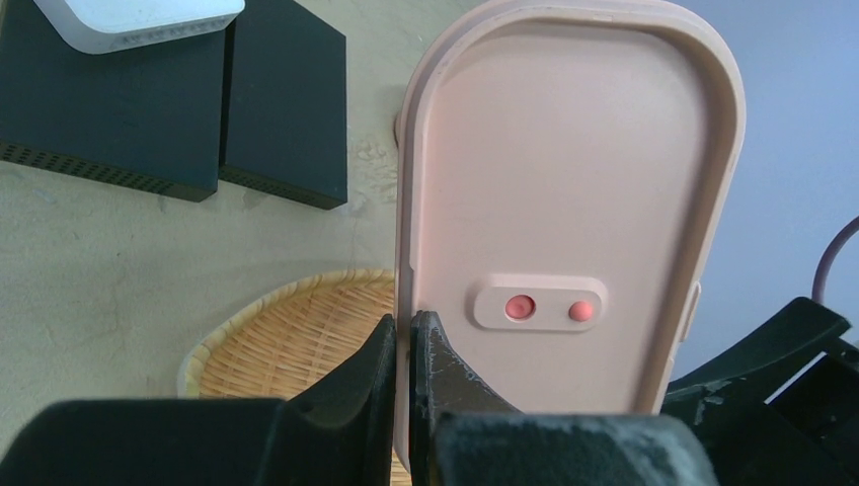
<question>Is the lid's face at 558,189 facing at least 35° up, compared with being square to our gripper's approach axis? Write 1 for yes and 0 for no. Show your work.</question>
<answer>Normal (right, down, forward): (0.07, 0.35, -0.93)
Fingers: (0.01, -0.74, 0.67)
Result: 0</answer>
